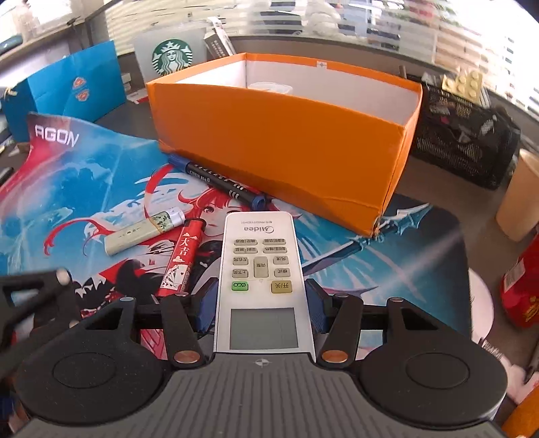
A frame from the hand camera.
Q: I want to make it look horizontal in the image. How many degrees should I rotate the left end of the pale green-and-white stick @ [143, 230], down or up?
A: turn it 24 degrees up
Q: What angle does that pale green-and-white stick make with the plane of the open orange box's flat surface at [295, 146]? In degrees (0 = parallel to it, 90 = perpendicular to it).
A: 64 degrees
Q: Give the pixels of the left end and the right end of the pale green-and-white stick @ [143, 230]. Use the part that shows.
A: [104, 248] and [183, 213]
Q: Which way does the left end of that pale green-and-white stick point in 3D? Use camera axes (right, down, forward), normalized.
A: [-0.86, 0.38, -0.34]
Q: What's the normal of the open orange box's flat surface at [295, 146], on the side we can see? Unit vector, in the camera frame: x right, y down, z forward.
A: [-0.55, 0.58, -0.60]
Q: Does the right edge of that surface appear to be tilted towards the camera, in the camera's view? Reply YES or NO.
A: YES
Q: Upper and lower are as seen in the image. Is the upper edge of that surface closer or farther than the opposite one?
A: closer
